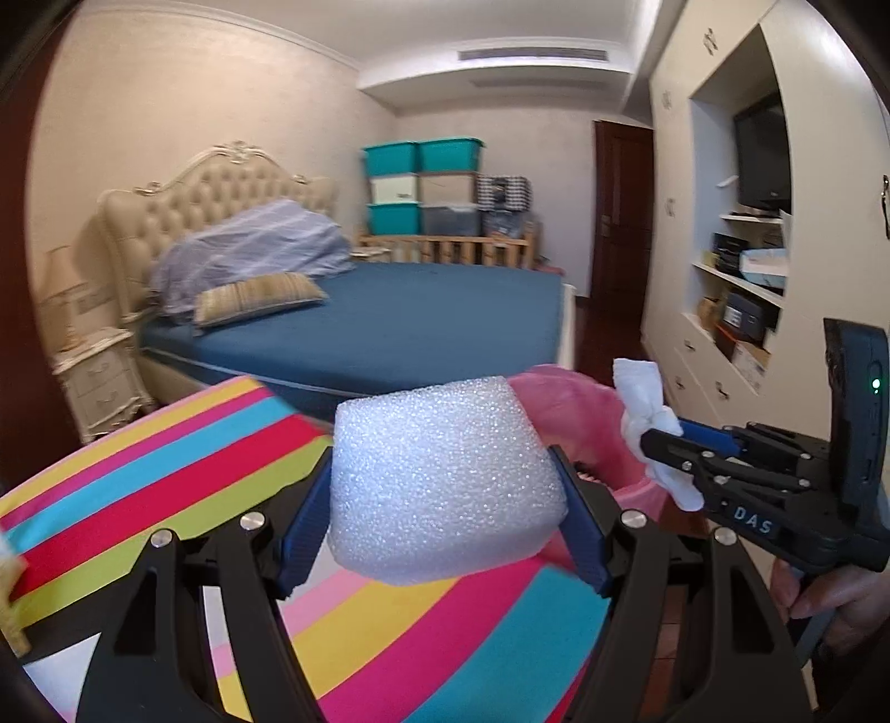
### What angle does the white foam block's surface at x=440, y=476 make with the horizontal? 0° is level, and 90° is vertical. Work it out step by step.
Normal (right, down, forward): x=0.00, y=-0.71, z=-0.70
Up: x=0.02, y=-0.92, z=-0.40
Result: 21 degrees.

